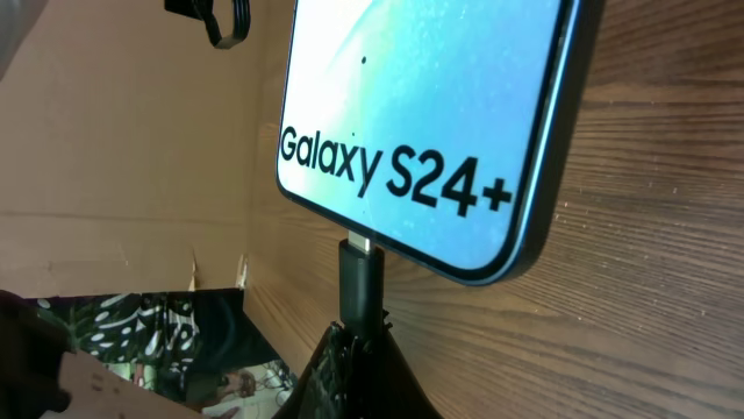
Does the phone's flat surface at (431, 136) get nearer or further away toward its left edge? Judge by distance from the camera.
further away
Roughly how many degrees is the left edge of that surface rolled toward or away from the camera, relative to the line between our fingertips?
45° away
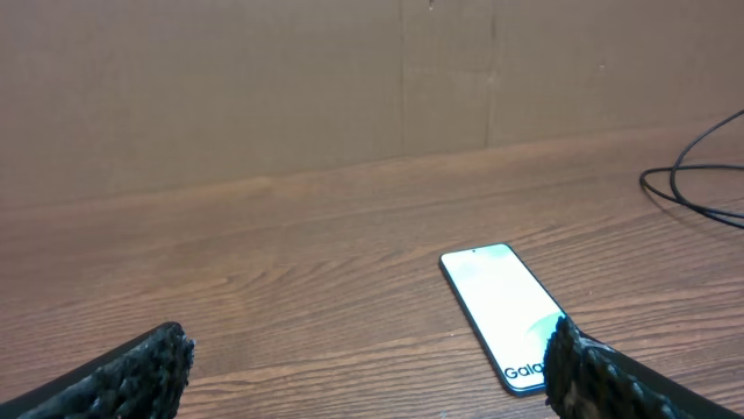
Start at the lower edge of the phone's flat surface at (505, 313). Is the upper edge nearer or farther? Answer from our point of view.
farther
